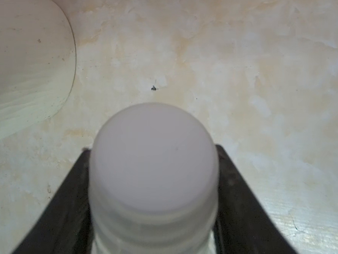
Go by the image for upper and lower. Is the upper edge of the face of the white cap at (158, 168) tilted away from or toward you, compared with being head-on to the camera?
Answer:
away
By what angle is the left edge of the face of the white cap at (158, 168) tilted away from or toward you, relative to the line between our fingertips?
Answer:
0 degrees
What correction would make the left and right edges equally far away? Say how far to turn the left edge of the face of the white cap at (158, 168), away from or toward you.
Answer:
turn it 1 degree away from me
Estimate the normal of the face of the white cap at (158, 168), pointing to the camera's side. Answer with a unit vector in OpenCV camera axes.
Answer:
(0.05, -0.57, -0.82)
